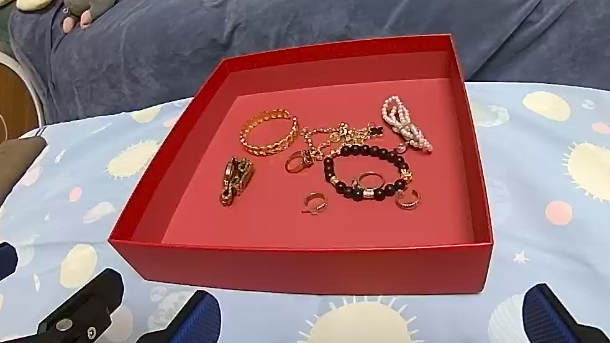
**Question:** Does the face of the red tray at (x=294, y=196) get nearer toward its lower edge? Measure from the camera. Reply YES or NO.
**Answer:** YES

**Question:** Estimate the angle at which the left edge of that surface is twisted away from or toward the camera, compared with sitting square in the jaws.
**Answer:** away from the camera by 8°

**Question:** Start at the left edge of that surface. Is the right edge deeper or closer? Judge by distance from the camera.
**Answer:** closer

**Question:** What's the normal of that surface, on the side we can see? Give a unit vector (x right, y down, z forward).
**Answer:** (-0.25, -0.70, -0.67)

